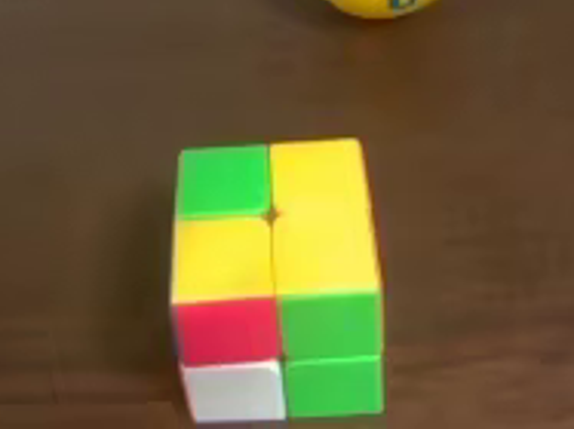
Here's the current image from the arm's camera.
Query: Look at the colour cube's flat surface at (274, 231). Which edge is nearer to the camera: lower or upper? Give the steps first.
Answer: Normal (right, down, forward): x=-0.07, y=-0.66, z=-0.75
Result: the lower edge
